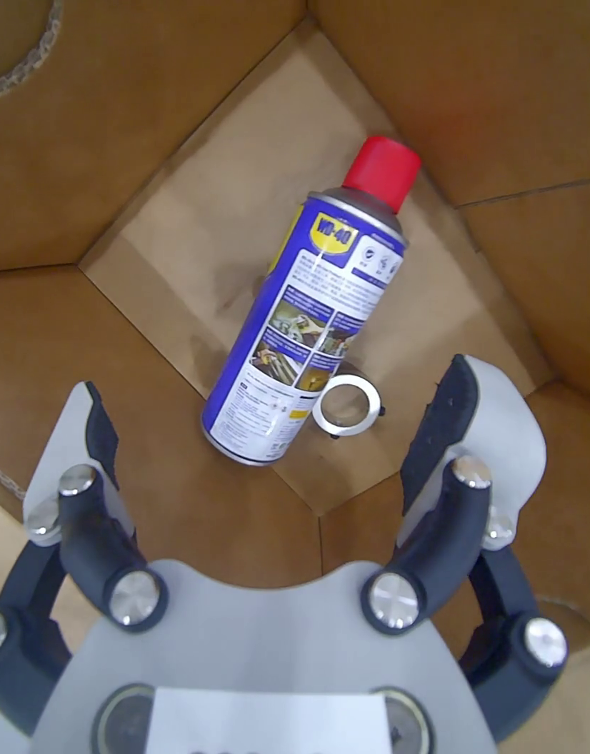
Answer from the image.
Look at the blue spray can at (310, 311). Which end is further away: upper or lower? Lower.
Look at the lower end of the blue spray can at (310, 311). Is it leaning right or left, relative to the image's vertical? Left.
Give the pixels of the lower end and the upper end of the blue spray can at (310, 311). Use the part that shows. (226, 456) and (405, 146)
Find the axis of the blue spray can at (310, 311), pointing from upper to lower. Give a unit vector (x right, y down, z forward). (-0.49, 0.81, 0.32)
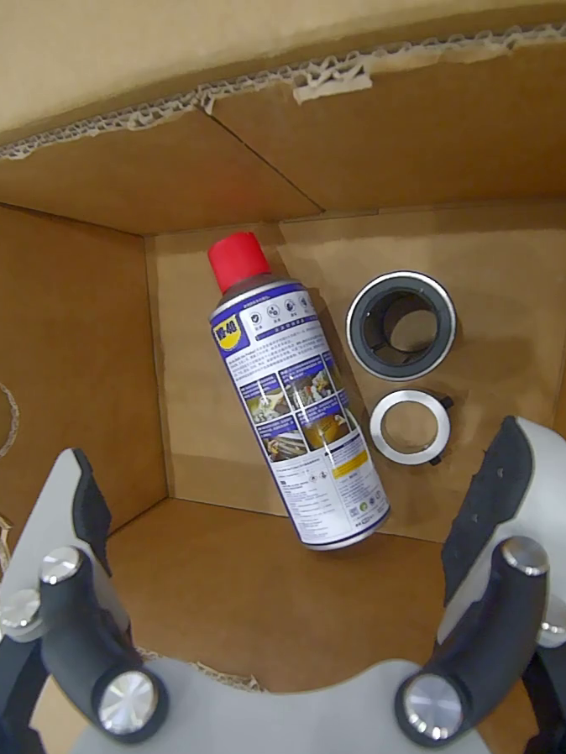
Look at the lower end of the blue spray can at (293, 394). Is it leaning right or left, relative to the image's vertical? Right.
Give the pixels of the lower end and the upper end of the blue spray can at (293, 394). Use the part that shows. (350, 546) and (233, 234)
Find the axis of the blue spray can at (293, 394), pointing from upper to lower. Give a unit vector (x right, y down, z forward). (0.35, 0.94, -0.02)
